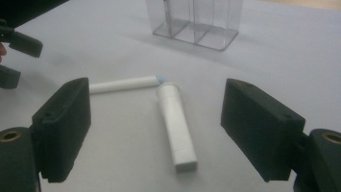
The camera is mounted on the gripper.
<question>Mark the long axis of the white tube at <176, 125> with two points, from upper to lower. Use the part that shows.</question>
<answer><166, 83> and <187, 171></answer>
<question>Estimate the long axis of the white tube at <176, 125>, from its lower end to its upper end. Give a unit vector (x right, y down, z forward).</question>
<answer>[-0.17, -0.74, 0.65]</answer>
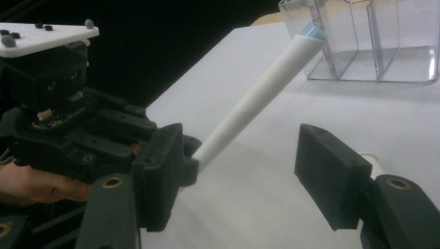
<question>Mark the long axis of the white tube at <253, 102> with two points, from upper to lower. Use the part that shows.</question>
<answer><320, 29> and <194, 166></answer>
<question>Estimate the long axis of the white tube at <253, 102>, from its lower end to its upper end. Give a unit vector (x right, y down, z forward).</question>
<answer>[0.53, -0.61, -0.58]</answer>
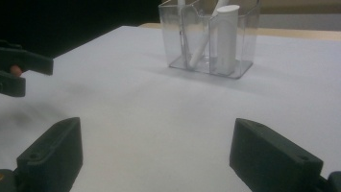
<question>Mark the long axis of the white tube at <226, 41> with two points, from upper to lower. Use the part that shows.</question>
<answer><228, 5> and <224, 74></answer>
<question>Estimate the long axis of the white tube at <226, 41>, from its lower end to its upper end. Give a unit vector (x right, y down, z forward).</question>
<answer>[-0.12, -0.79, -0.61]</answer>
